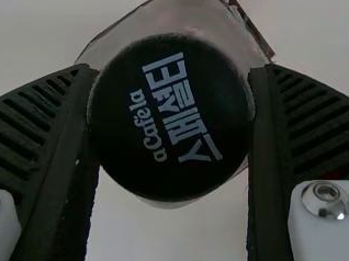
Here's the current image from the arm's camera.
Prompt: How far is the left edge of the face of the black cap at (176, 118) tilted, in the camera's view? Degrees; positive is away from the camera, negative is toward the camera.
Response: 4

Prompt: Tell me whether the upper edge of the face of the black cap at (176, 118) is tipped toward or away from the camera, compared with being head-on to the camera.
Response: toward

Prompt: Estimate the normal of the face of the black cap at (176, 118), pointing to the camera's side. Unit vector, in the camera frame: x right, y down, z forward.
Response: [-0.06, 0.32, -0.94]

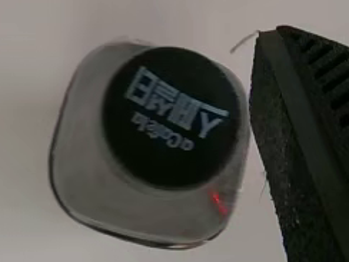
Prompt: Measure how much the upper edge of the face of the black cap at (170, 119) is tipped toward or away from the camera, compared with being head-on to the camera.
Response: 7 degrees away

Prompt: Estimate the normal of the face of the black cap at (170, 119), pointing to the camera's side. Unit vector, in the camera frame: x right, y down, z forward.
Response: [0.18, -0.11, -0.98]

